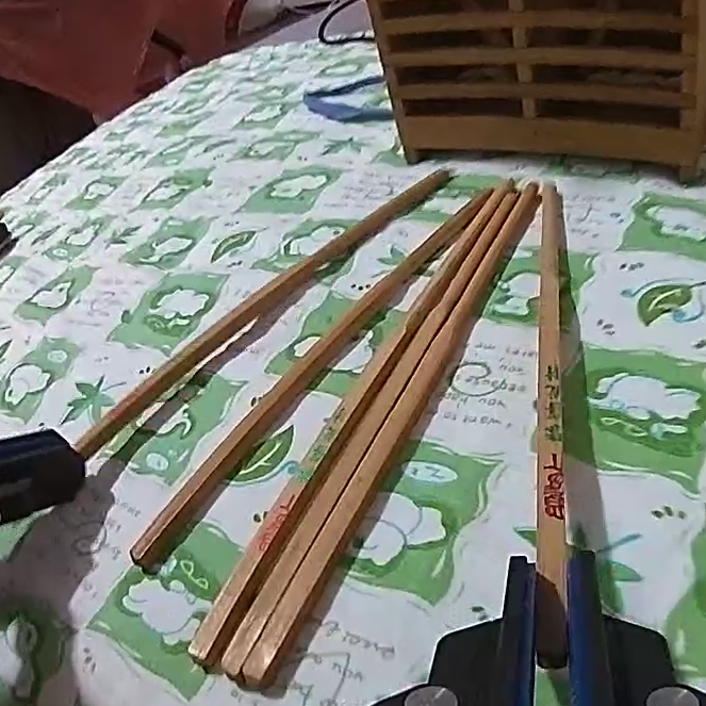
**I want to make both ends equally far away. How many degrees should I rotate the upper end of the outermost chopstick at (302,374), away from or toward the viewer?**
turn it toward the viewer by 28 deg

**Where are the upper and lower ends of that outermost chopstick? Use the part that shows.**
(485,197) and (137,563)

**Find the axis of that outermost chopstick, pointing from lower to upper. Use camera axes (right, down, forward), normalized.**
(0.61, -0.63, 0.47)

